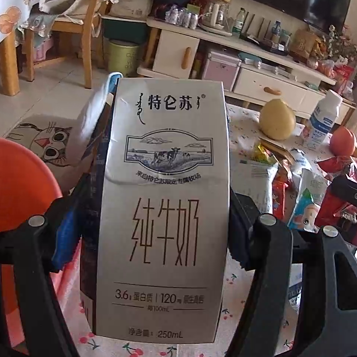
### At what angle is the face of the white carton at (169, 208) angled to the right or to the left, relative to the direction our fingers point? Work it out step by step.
Normal (right, down, forward): x=0.08, y=-0.17, z=-0.98
Fingers: x=-0.12, y=-0.51, z=0.85
Result: 4° left

